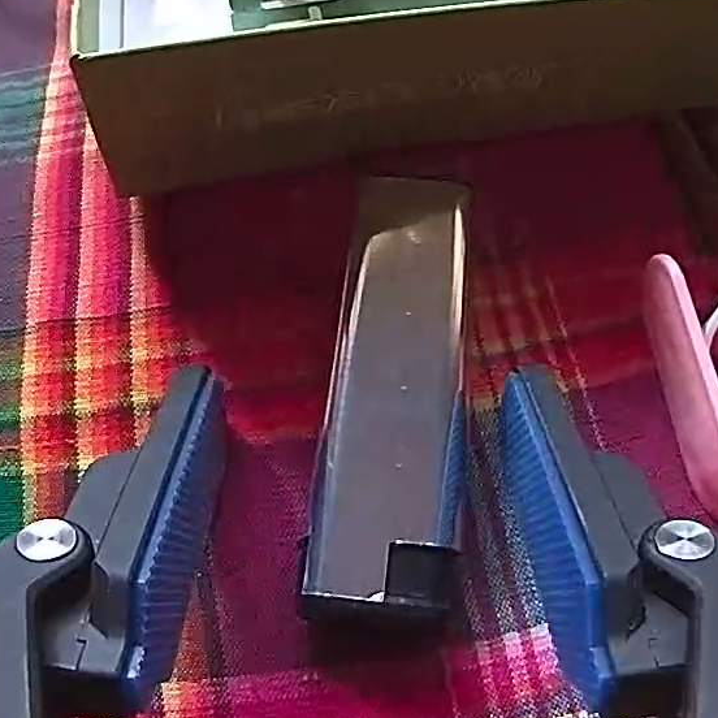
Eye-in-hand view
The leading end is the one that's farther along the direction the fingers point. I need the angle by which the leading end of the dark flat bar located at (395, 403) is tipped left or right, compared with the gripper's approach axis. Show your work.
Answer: Ends: upper (415, 179); lower (371, 626)
Axis, lower to upper (right, down, forward): (0.11, -0.87, 0.48)
Fingers: (-0.01, -0.47, 0.88)
Result: 8° right
